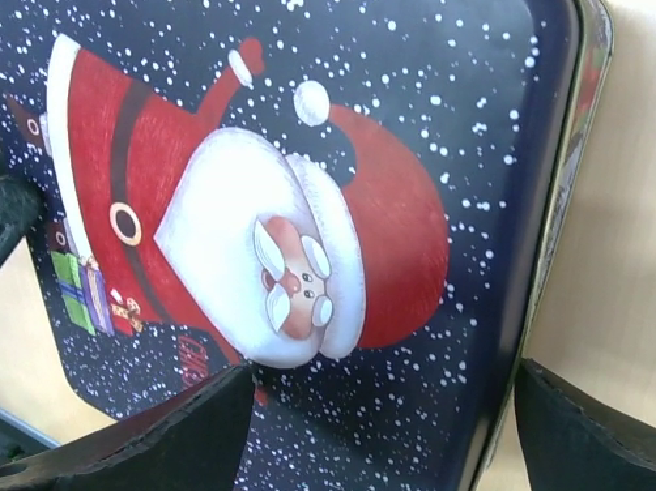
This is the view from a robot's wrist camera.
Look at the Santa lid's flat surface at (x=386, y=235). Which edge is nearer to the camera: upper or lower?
upper
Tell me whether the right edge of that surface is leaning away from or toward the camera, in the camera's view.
toward
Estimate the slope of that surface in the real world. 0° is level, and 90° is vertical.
1 degree
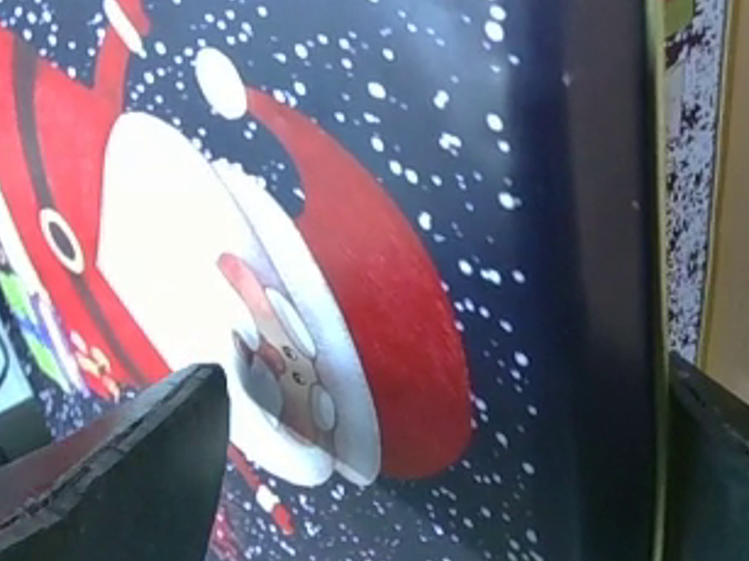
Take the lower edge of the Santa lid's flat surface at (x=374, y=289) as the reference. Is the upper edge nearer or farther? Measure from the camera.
nearer
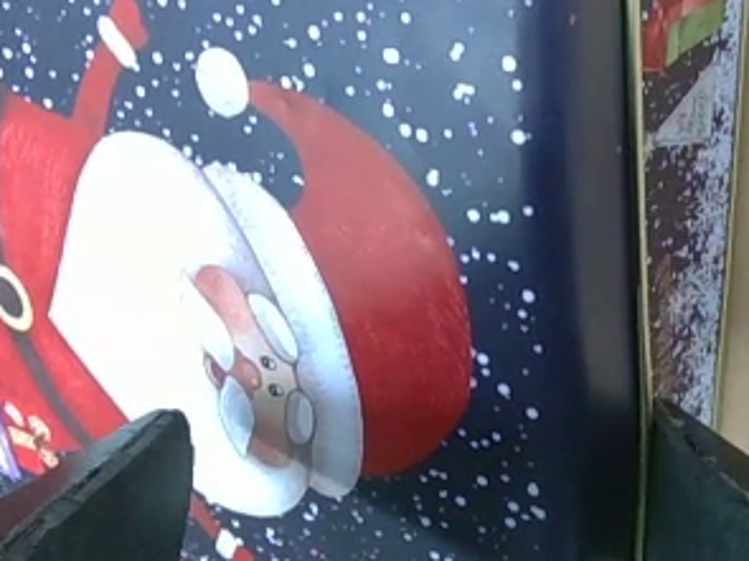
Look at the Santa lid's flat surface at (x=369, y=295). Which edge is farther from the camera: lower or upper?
lower
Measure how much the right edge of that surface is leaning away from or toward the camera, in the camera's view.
40 degrees toward
